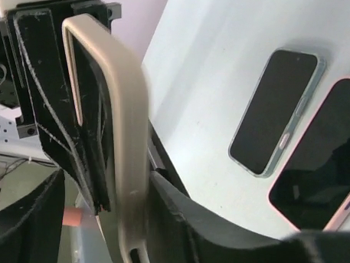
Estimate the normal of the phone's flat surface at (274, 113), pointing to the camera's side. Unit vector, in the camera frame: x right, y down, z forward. (-0.85, -0.21, -0.48)
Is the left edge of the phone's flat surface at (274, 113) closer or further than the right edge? further
